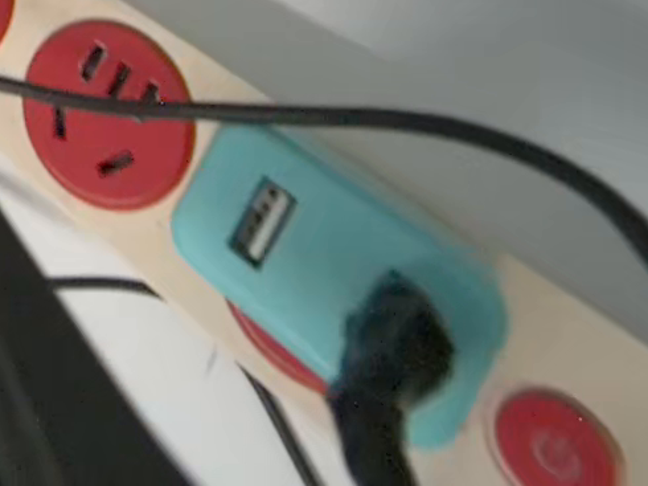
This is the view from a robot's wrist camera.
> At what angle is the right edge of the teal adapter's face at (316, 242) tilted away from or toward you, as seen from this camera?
5 degrees toward.
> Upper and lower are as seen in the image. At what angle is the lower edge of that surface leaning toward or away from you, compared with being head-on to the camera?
6 degrees away.
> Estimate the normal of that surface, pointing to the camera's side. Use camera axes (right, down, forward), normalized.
(-0.09, 0.11, -0.99)
